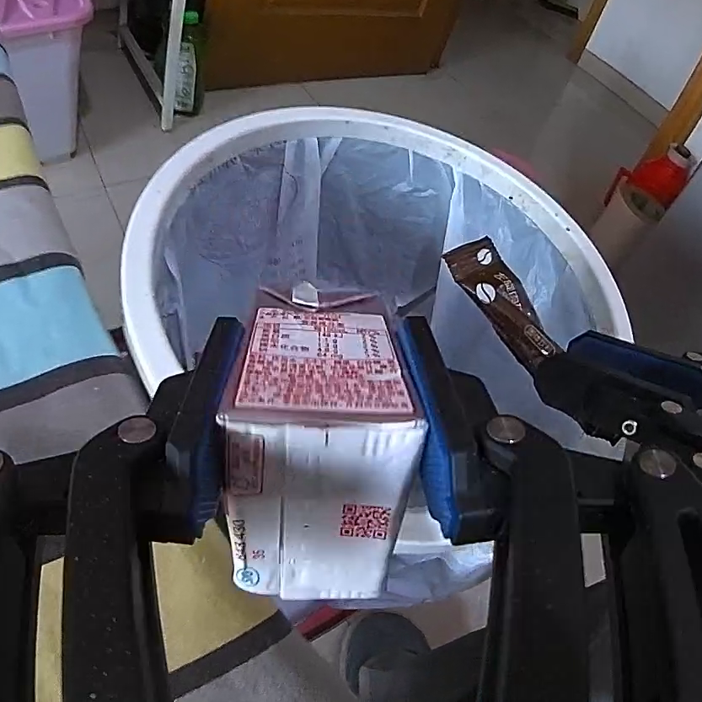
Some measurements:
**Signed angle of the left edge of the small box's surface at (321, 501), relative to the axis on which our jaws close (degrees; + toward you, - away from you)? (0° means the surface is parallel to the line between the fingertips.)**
-1

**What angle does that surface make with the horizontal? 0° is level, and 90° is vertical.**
62°

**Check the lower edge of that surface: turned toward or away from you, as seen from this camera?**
Away

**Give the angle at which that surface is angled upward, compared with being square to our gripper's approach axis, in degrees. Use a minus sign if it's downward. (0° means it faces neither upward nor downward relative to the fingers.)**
4

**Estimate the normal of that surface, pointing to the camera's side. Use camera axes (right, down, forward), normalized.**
x=0.04, y=0.48, z=-0.88

